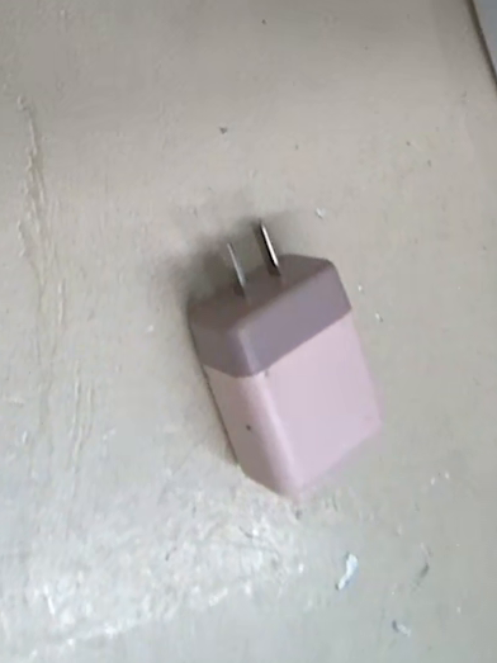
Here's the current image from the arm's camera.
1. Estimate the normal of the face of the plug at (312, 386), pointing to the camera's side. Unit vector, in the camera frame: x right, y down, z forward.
x=0.53, y=0.15, z=-0.83
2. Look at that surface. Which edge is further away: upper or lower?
the lower edge
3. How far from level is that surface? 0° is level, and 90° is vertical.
3 degrees
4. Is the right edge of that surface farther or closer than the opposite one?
farther
